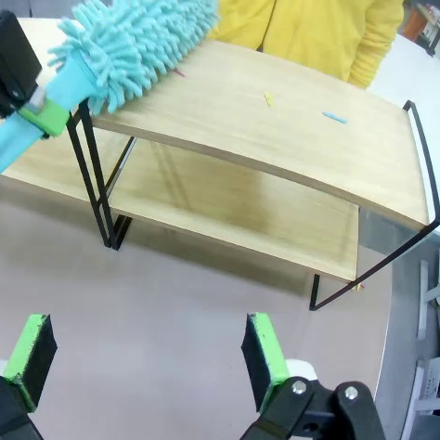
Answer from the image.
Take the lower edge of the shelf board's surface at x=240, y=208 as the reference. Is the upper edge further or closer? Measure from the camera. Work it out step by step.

Normal (right, down, forward): (0.18, -0.47, -0.86)
Result: further

